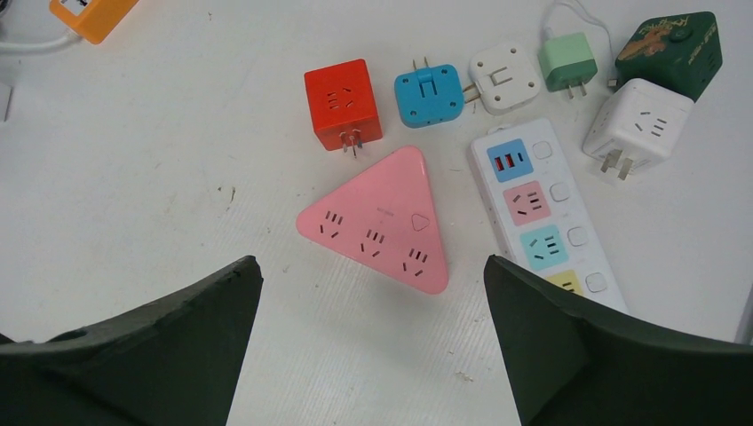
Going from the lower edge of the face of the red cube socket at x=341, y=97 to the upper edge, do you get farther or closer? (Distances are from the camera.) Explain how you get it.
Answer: Normal (right, down, forward): [-0.07, -0.16, -0.98]
Result: farther
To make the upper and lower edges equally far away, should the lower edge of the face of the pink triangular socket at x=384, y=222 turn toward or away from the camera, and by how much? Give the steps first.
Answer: Normal (right, down, forward): [-0.17, 0.03, -0.98]
Result: turn it 3 deg toward the camera
